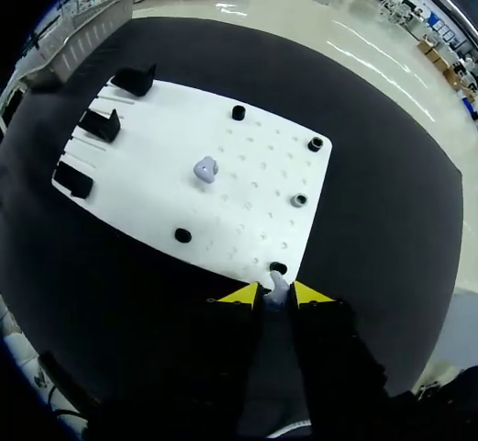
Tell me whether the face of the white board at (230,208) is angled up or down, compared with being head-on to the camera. Up.
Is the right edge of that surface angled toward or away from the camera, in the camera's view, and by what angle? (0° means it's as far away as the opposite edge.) 1° away from the camera.
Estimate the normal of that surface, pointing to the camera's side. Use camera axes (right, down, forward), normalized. [0.06, -0.09, -0.99]
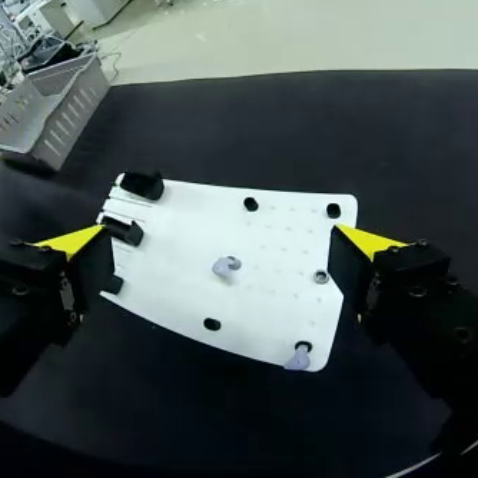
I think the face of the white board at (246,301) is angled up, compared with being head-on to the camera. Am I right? Yes.
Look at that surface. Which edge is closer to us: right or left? The right edge.
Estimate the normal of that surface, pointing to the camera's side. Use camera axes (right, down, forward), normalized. [-0.34, -0.34, -0.88]
